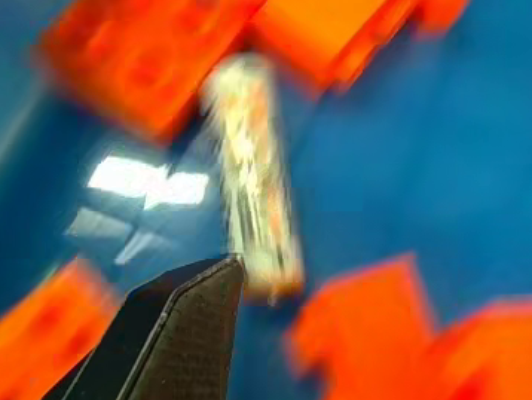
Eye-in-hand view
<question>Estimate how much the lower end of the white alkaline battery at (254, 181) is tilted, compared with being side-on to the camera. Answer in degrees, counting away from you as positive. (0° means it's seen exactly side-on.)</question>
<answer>-21</answer>
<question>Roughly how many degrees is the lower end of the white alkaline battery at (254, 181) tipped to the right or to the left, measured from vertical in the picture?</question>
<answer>11° to the right</answer>
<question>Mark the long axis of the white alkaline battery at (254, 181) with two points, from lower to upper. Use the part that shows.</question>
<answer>(277, 300) and (229, 56)</answer>
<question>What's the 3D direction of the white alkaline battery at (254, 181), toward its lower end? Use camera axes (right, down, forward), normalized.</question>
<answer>x=0.18, y=0.93, z=-0.31</answer>
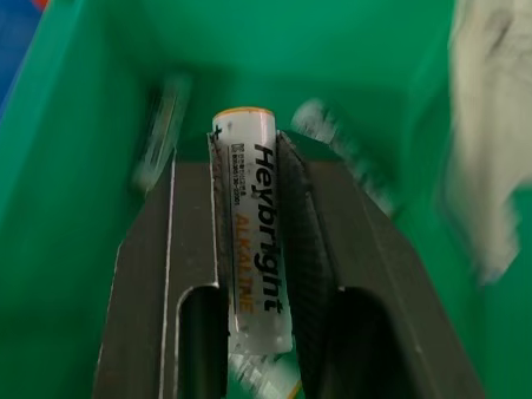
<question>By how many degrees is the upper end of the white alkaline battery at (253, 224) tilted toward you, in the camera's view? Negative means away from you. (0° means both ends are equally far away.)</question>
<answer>-5</answer>
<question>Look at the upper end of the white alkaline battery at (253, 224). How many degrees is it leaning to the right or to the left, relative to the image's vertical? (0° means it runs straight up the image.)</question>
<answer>5° to the left</answer>
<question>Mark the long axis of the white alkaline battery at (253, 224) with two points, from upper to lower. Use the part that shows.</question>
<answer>(243, 108) and (264, 354)</answer>
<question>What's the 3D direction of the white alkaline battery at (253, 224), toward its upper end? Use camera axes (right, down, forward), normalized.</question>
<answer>x=-0.08, y=-0.99, z=0.13</answer>
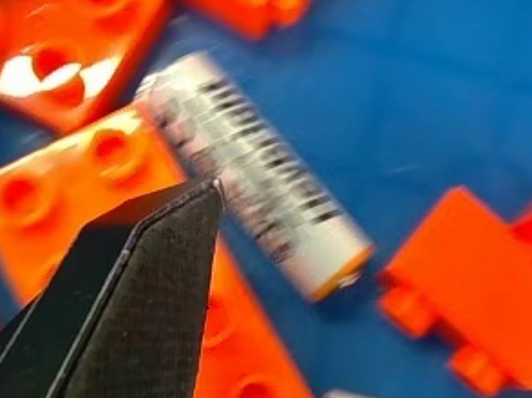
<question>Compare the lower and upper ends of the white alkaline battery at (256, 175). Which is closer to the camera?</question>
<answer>the lower end</answer>
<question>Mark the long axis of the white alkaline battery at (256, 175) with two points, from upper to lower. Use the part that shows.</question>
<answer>(163, 64) and (348, 282)</answer>
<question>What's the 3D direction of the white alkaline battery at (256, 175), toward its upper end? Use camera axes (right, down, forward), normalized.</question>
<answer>x=-0.63, y=-0.75, z=0.18</answer>
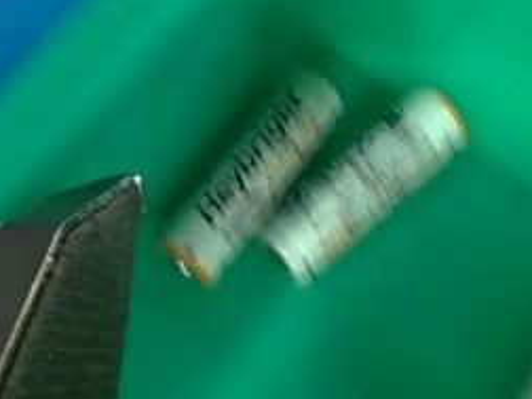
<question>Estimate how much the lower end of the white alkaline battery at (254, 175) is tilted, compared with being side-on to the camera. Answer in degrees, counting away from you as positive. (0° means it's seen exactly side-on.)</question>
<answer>-13</answer>
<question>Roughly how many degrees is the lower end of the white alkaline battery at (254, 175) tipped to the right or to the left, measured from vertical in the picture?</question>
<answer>38° to the left</answer>
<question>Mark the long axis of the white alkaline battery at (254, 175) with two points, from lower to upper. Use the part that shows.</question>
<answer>(180, 270) and (327, 81)</answer>
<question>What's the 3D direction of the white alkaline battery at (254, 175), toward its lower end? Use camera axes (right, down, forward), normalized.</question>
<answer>x=-0.59, y=0.78, z=-0.21</answer>
